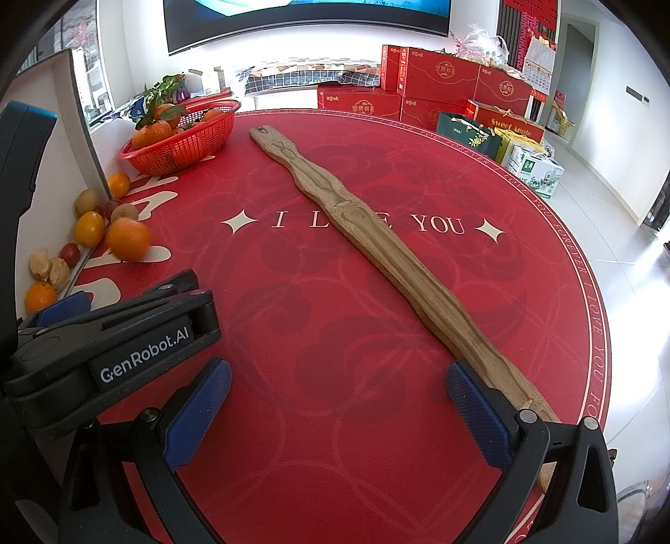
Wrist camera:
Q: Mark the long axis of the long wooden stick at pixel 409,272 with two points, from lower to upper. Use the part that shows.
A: 544,435 and 250,129
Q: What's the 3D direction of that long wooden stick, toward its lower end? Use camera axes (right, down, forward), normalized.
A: (0.53, 0.66, -0.53)
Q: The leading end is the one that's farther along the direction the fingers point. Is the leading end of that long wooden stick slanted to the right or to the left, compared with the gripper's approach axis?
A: to the left
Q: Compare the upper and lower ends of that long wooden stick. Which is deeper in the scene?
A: the upper end
